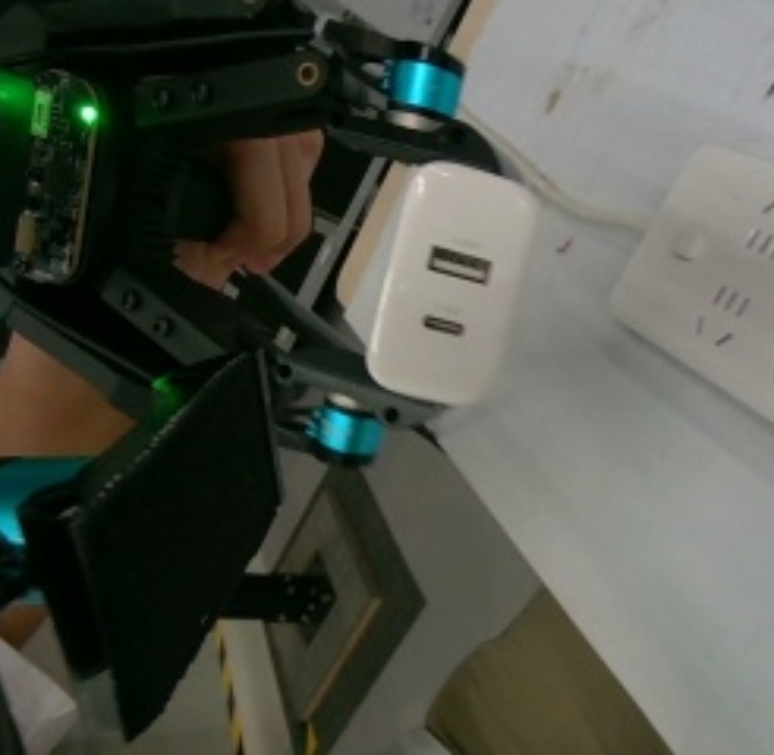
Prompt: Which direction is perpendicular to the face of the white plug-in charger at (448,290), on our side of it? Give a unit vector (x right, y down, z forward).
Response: [-0.09, 0.26, -0.96]

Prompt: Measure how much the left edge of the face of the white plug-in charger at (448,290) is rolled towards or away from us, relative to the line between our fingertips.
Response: towards by 4°

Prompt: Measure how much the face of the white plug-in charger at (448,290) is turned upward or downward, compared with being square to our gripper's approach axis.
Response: up by 3°

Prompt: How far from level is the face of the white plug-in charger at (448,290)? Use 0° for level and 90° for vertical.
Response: 61°

